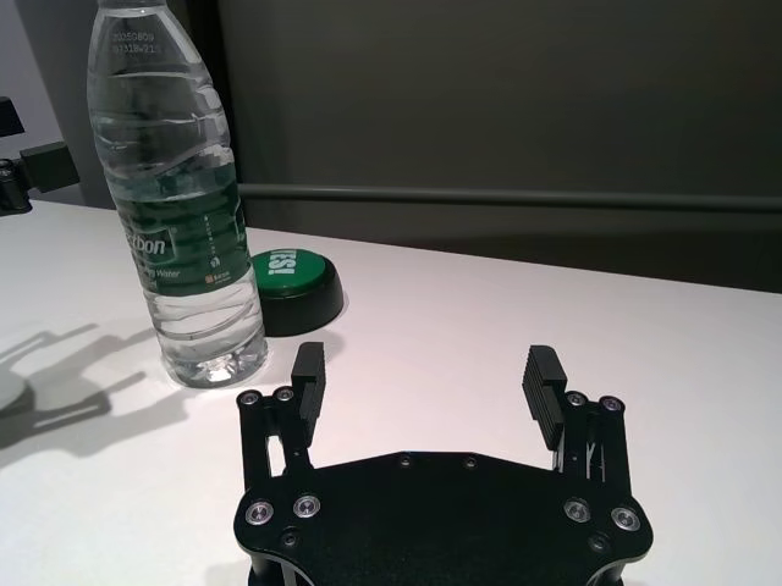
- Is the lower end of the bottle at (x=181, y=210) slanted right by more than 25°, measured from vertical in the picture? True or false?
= false
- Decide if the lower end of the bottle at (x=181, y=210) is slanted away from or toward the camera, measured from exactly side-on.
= away
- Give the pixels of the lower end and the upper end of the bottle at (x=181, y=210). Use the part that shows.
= (x=226, y=384) and (x=129, y=0)
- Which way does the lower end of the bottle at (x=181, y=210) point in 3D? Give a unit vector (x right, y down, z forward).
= [0.03, 0.88, 0.48]
